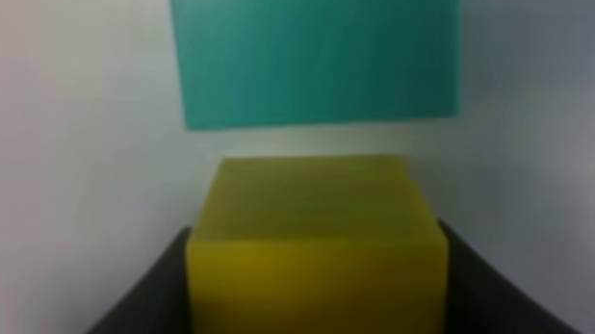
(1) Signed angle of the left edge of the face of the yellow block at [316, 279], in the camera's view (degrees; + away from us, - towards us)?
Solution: -2
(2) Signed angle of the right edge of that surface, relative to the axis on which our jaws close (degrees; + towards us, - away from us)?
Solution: 2
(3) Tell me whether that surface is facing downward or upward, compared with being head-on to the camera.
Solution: down
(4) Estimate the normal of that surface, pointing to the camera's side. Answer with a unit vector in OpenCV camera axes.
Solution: x=0.01, y=0.25, z=-0.97
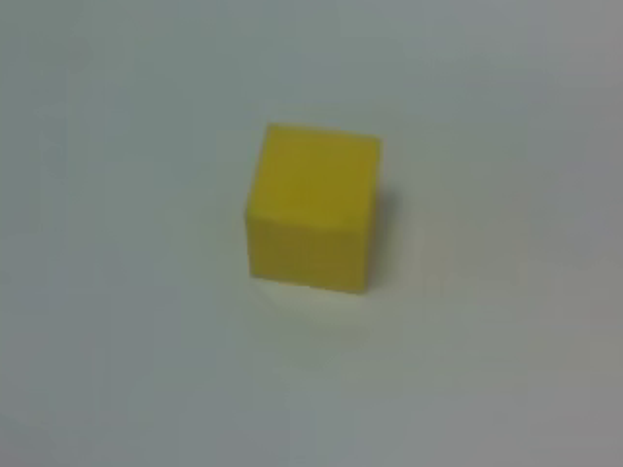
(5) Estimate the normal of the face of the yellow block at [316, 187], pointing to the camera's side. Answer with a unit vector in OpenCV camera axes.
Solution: x=0.01, y=-0.52, z=-0.85
